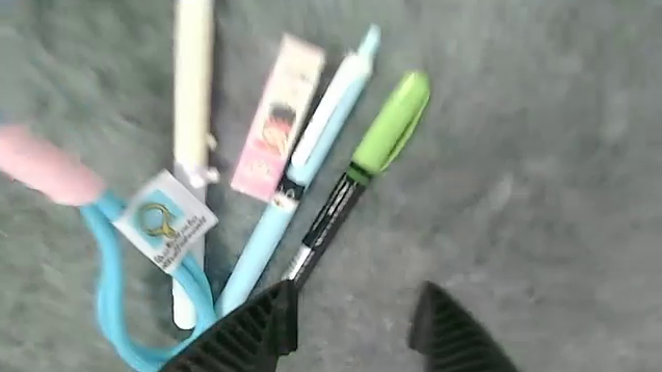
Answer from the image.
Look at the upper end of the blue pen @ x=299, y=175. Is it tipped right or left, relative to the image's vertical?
Right

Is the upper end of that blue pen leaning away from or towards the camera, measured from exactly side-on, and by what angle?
5 degrees towards the camera

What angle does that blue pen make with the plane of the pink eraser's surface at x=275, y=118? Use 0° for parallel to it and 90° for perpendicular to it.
1 degree

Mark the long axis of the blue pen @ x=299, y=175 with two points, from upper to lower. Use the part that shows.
x=378, y=27 and x=223, y=318

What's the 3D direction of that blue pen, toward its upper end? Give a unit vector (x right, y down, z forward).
x=0.48, y=-0.88, z=-0.07

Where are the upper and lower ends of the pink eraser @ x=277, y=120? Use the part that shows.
x=307, y=42 and x=249, y=194

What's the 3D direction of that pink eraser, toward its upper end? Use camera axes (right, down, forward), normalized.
x=0.38, y=-0.92, z=-0.10

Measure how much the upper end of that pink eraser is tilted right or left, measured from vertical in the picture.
21 degrees right

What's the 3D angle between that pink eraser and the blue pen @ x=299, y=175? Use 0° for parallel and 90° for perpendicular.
6 degrees

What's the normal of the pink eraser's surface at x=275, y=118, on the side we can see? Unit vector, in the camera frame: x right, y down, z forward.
x=0.05, y=0.13, z=-0.99

